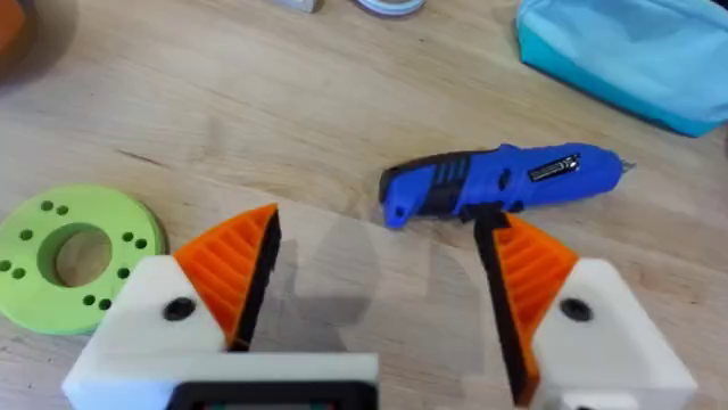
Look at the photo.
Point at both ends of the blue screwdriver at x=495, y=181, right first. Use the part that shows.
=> x=633, y=166 and x=379, y=193
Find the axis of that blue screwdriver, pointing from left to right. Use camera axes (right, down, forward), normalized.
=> x=0.97, y=-0.11, z=0.21
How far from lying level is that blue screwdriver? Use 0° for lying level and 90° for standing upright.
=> 3 degrees
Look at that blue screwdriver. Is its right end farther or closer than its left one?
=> farther
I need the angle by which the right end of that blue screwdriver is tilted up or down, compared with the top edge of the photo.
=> up by 6 degrees
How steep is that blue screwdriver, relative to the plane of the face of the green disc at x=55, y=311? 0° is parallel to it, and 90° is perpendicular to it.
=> 3 degrees
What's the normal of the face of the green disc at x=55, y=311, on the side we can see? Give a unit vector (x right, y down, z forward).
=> x=0.22, y=-0.29, z=-0.93
